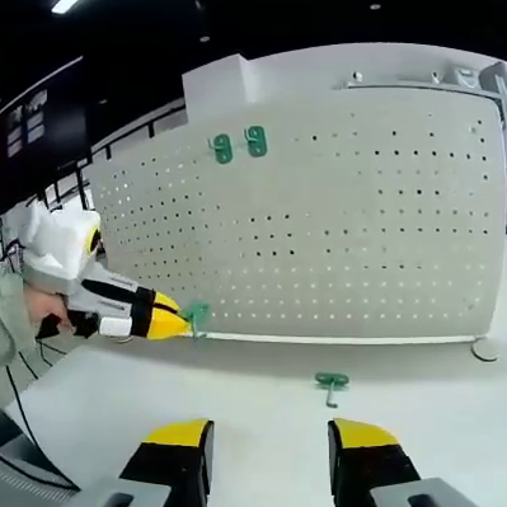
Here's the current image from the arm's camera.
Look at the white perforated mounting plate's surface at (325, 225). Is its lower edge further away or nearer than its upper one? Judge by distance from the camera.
further away
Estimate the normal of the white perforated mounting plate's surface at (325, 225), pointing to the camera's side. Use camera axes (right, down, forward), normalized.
(-0.34, 0.30, -0.89)
